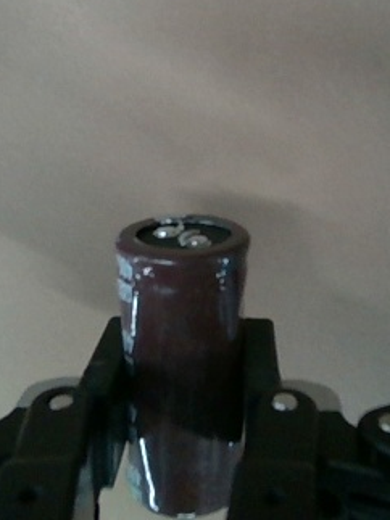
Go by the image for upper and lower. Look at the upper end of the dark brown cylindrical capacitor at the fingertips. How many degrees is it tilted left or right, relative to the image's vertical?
1 degree left.
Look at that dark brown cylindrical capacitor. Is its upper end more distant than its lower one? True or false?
False.
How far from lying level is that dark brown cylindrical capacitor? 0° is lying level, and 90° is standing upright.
15 degrees.
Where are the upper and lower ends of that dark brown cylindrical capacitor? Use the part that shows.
(182, 216) and (186, 514)
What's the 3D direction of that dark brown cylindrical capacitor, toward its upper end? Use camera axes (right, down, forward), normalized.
(-0.01, -0.94, -0.34)
